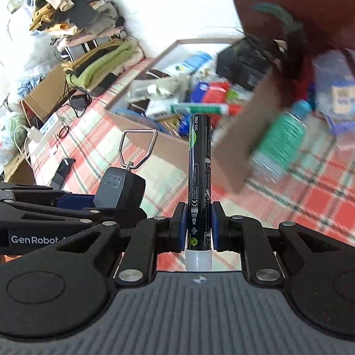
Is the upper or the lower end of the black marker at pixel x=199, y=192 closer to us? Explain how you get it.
Ends: upper x=199, y=114; lower x=199, y=271
Axis, lower to upper (right, down, forward): [0.04, -0.94, 0.34]
Result: the lower end
